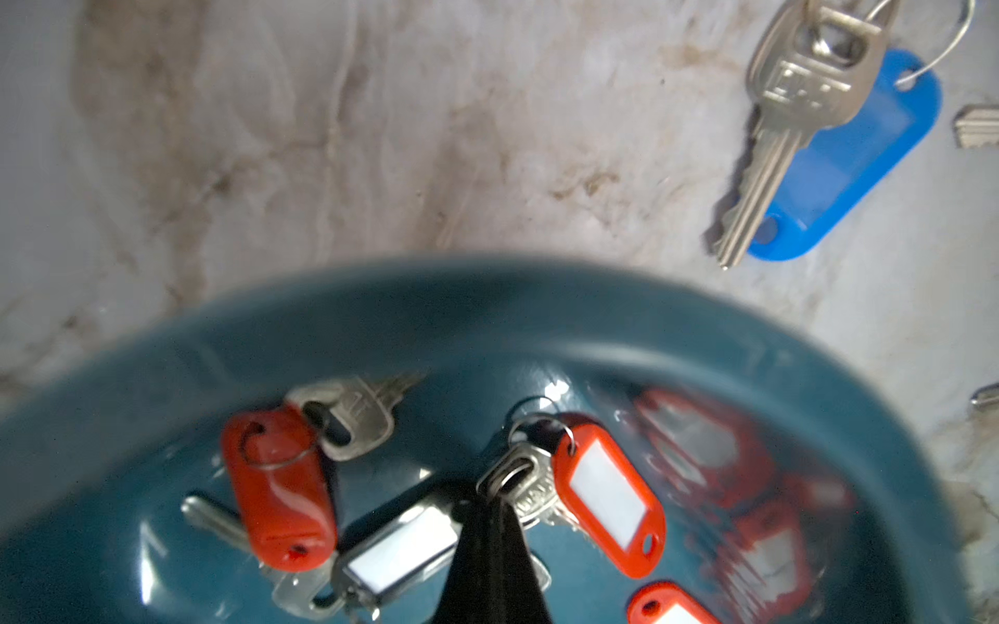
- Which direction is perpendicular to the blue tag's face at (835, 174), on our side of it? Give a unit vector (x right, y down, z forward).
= (0.01, 0.25, -0.97)
